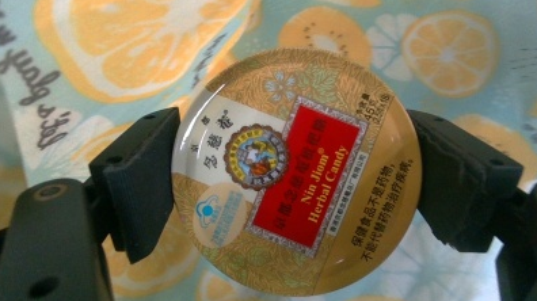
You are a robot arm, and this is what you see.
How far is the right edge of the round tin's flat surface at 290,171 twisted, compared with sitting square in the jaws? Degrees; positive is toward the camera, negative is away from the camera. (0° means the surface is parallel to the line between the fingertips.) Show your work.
Normal (right, down, forward): x=-0.01, y=0.02, z=-1.00
Line between the fingertips: x=1.00, y=0.00, z=0.00
Result: 0
